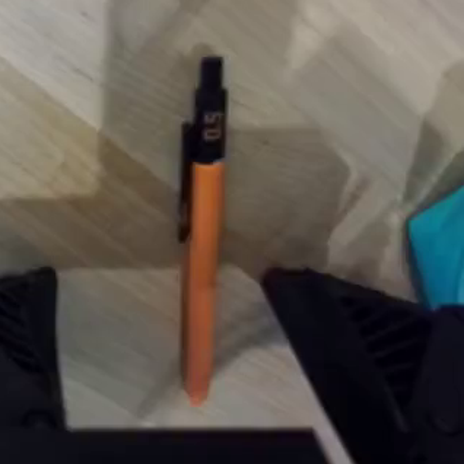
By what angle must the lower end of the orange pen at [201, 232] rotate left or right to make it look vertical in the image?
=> turn it 2° right
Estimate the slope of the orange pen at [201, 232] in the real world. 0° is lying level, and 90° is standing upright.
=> 1°
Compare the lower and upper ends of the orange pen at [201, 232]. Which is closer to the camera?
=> the upper end
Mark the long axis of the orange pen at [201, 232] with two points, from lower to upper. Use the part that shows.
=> [194, 404] and [207, 57]
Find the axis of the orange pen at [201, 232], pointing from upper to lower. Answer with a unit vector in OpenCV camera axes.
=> (-0.05, 0.87, 0.49)
